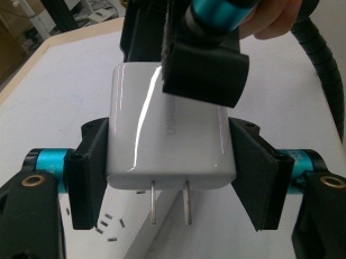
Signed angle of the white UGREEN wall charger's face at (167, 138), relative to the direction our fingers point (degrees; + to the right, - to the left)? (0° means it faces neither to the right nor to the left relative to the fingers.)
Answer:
0
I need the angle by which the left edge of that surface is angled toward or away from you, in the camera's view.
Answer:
5 degrees toward me
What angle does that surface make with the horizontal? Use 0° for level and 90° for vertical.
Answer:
25 degrees
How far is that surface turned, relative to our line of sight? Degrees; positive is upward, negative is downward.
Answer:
25
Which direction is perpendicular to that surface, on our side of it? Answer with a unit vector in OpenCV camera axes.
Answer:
(0.10, -0.45, -0.89)
